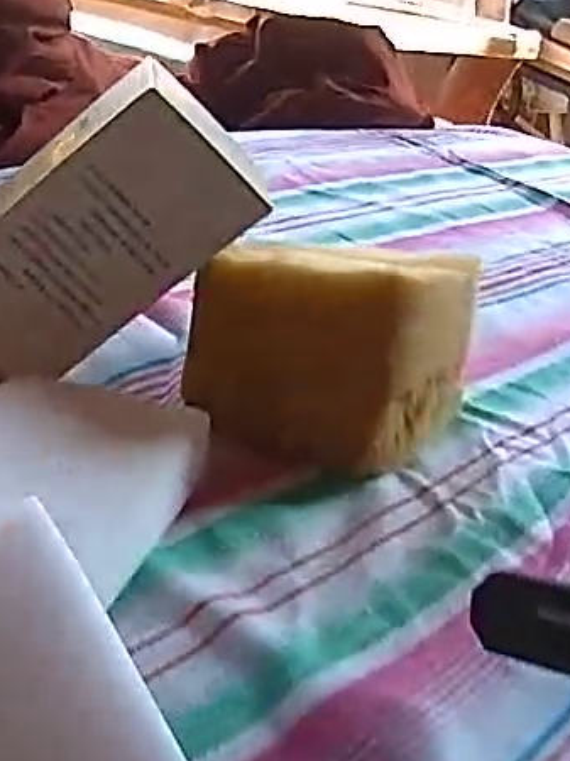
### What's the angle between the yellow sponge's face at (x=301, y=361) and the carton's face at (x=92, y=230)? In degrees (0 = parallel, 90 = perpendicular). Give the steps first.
Normal (right, down, forward): [-0.44, 0.20, -0.87]
Other normal: [0.11, 0.44, -0.89]
Result: 35 deg

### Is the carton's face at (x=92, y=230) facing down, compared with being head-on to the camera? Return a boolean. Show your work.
Normal (right, down, forward): [0.11, 0.44, -0.89]
Result: true

